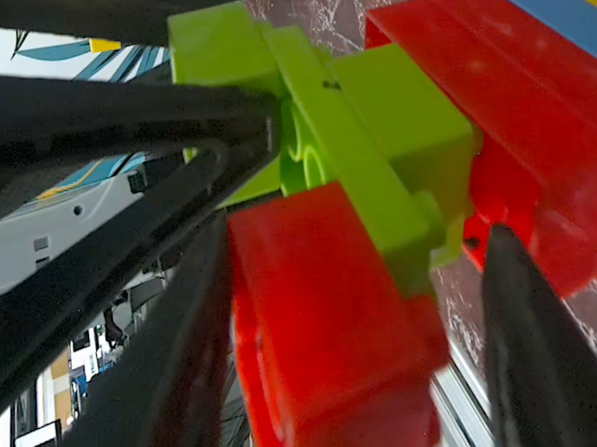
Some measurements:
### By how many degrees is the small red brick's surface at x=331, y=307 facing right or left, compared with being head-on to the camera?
right by 2 degrees

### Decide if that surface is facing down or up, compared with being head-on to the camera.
up

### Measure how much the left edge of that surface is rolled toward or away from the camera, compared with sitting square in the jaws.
toward by 3 degrees

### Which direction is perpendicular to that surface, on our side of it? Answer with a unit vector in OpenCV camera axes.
(0.00, -0.67, -0.75)

